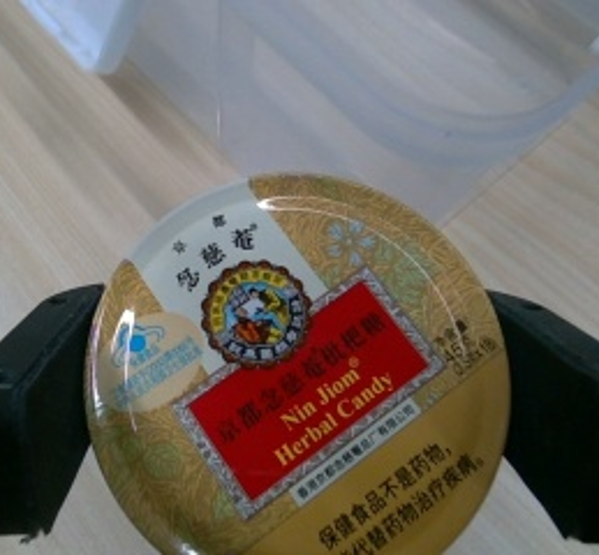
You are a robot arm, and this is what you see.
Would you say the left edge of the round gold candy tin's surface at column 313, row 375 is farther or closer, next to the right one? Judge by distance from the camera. Closer.
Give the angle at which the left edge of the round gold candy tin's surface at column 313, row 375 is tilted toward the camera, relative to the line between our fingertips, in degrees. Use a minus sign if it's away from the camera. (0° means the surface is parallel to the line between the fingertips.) -1
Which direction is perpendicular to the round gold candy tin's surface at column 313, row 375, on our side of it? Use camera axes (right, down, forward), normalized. [0.12, -0.24, -0.96]
